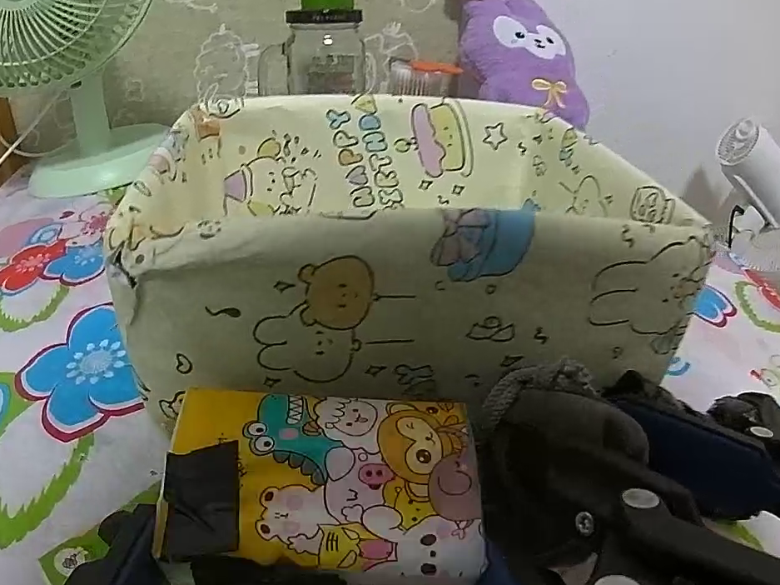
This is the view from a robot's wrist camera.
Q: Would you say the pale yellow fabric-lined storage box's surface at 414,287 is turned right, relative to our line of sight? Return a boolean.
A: true
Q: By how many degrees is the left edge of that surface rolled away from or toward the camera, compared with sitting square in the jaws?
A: toward by 6°
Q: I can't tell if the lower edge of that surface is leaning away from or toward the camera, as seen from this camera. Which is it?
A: away
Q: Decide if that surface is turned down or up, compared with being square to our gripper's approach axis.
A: down
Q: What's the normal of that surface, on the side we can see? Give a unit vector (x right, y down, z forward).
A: (0.21, 0.58, -0.78)
